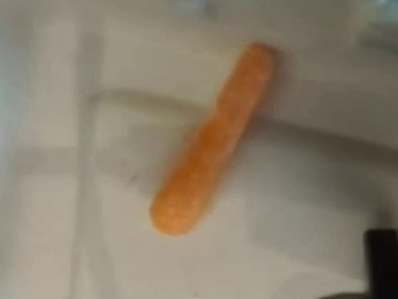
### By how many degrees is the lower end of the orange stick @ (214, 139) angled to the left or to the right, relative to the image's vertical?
28° to the left

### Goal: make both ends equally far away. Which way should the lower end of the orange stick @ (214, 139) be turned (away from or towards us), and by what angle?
turn it 17° towards us

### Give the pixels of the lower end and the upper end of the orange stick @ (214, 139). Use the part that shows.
(164, 233) and (265, 45)

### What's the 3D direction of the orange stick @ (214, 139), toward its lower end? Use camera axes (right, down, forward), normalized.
[-0.45, 0.84, 0.30]

